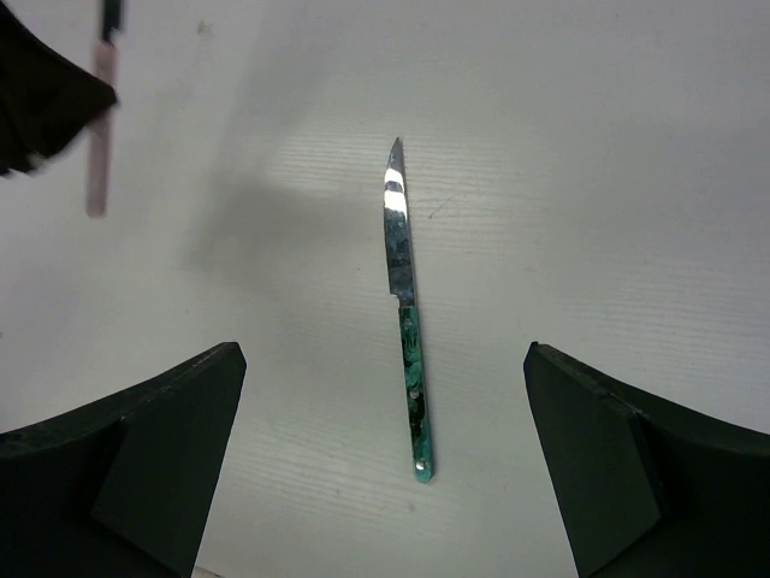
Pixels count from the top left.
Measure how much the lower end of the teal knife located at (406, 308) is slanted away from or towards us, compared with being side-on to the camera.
towards by 8 degrees
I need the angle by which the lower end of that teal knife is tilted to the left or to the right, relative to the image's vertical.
right by 6 degrees
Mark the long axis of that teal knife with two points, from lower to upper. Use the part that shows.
(425, 482) and (388, 140)
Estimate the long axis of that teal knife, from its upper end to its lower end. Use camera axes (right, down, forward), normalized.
(0.10, 0.98, -0.16)
